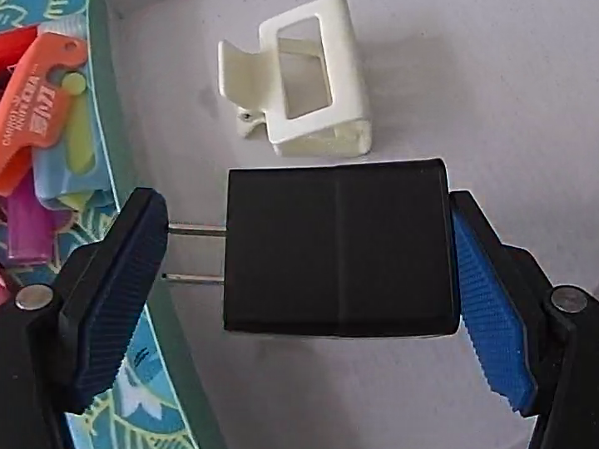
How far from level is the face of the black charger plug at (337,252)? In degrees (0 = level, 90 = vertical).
5 deg
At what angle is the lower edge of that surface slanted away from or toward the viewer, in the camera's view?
10 deg toward the viewer
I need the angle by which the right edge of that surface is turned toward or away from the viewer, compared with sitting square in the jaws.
1 deg toward the viewer
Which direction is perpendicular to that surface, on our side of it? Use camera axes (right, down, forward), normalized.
(0.00, -0.23, -0.97)
